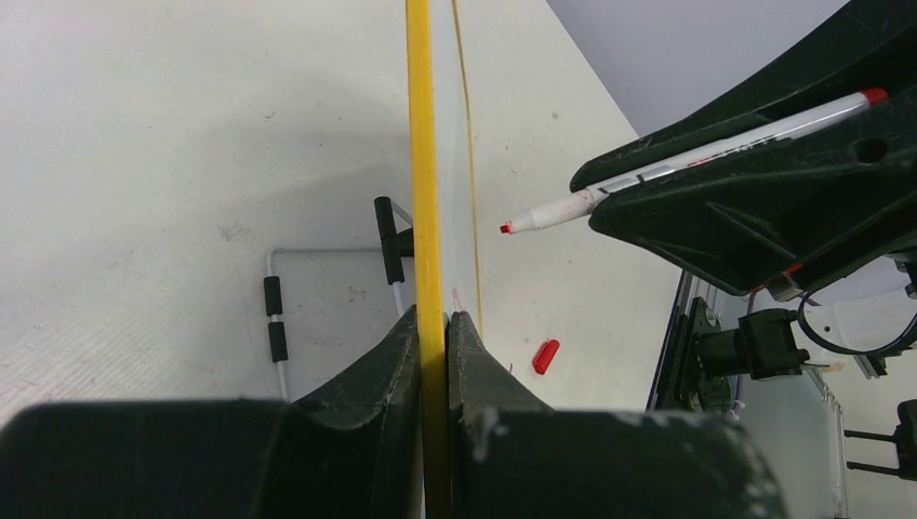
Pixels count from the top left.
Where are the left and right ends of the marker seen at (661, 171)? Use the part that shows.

(500, 229) and (886, 89)

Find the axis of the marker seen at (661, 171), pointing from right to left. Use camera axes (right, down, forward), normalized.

x=-0.94, y=0.34, z=0.06

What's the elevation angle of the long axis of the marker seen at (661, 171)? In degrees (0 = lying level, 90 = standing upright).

47°.

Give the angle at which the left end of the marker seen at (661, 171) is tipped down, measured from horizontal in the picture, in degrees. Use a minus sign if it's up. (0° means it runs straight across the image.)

20

